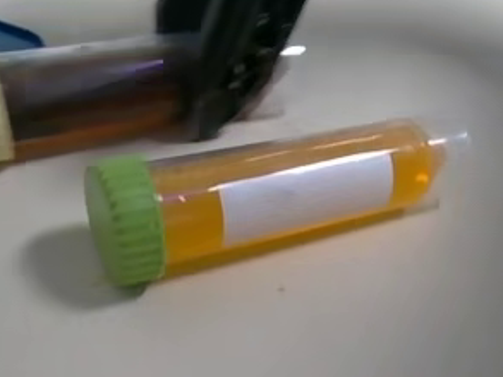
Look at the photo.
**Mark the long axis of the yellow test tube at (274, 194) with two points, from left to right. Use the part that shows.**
(94, 240) and (462, 147)

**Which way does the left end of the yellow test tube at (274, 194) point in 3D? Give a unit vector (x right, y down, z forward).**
x=-0.88, y=0.21, z=-0.42

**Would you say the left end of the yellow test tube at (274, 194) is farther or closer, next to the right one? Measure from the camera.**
Closer

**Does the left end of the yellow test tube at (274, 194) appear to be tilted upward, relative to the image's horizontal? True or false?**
False

